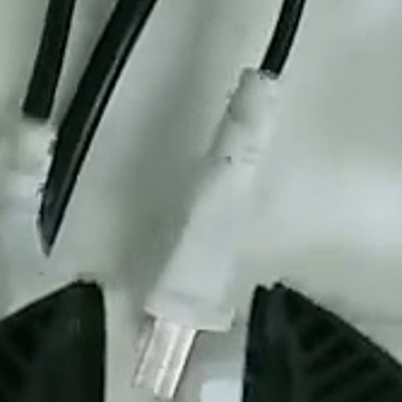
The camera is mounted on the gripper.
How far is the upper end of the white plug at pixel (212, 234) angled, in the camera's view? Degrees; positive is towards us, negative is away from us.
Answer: 13
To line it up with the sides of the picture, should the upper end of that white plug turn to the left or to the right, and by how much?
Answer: turn it left by 19 degrees
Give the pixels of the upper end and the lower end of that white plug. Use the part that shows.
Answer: (268, 75) and (155, 395)
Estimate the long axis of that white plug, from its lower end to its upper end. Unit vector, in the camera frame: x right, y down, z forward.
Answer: [0.32, -0.93, -0.20]
